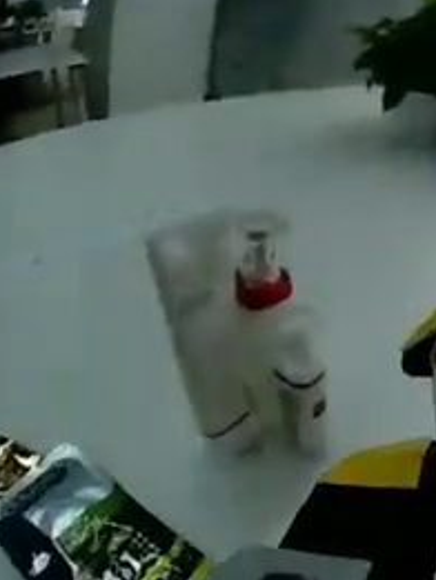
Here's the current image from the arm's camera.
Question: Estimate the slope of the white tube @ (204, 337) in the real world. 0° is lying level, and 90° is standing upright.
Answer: 87 degrees

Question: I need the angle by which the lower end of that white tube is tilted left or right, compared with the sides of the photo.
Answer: 12 degrees right

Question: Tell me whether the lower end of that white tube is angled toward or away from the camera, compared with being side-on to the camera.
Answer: away from the camera

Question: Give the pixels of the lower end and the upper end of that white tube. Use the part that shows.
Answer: (235, 454) and (186, 218)

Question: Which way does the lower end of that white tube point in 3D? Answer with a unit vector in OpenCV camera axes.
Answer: x=0.11, y=0.84, z=0.54

